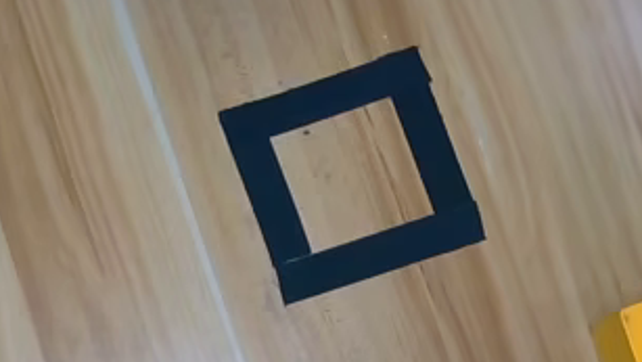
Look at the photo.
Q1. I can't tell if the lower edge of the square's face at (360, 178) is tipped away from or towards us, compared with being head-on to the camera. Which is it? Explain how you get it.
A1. Normal (right, down, forward): (0.01, -0.34, -0.94)
Result: towards

